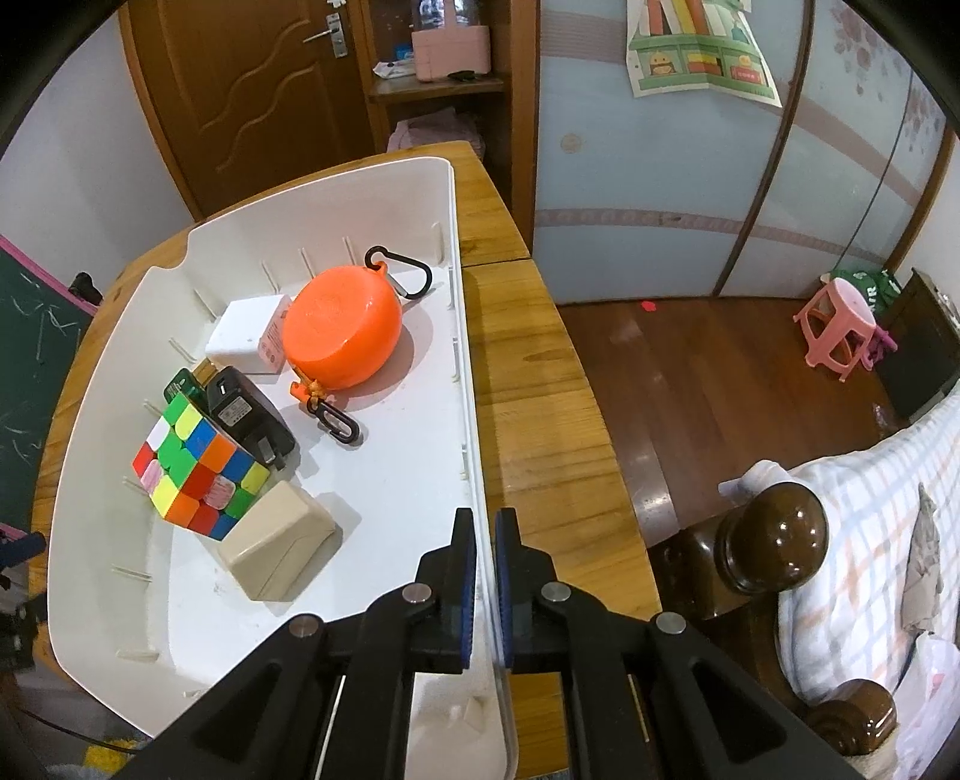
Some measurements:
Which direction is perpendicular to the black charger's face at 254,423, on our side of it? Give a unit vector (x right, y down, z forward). (0.59, 0.53, -0.61)
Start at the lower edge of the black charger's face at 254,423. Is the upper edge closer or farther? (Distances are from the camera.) closer
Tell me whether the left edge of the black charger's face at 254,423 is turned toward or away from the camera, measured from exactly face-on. toward the camera
